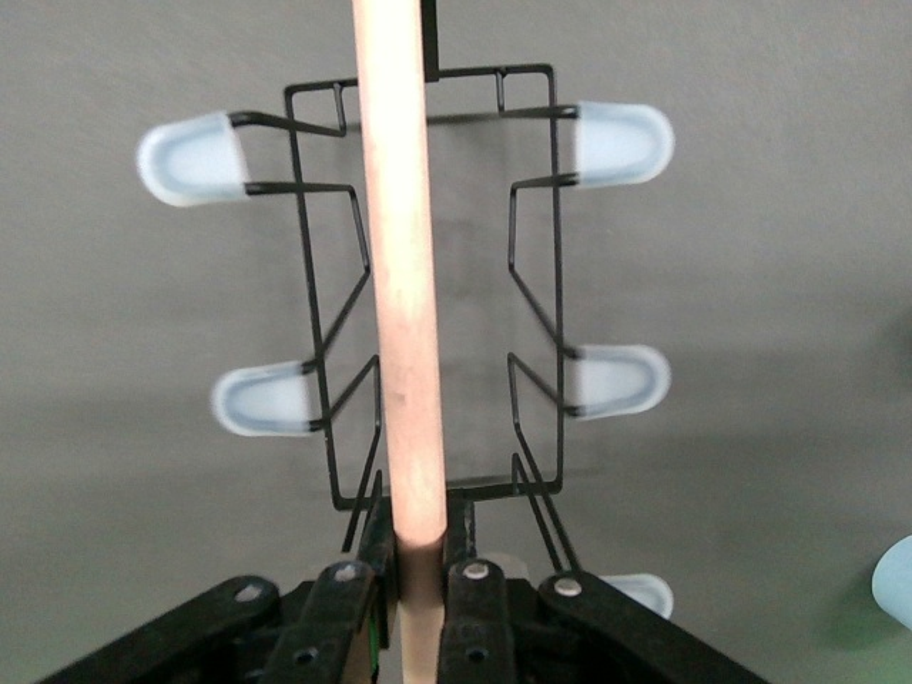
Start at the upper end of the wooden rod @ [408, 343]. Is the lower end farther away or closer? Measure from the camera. farther away
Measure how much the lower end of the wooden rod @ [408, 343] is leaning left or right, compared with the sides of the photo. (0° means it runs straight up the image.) 4° right
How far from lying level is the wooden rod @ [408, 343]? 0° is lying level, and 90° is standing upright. 0°
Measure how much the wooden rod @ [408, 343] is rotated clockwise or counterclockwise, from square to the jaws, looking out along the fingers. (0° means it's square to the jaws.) 1° counterclockwise
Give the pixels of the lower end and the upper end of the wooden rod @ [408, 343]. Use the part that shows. [430, 681] and [386, 0]
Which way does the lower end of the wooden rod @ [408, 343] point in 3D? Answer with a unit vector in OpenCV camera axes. x=0.04, y=0.98, z=0.21
